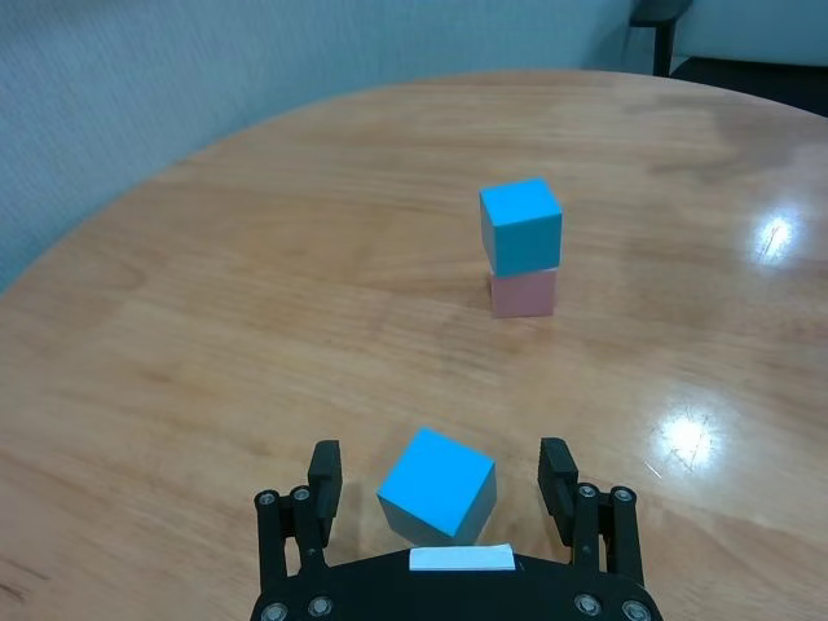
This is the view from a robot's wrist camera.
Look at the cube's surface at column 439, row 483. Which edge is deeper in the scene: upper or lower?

Upper

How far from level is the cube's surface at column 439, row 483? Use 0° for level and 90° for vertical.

0°

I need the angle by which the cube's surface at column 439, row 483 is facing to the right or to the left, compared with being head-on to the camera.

7° left

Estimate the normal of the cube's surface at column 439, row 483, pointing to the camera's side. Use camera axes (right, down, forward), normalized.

x=-0.15, y=-0.70, z=-0.70

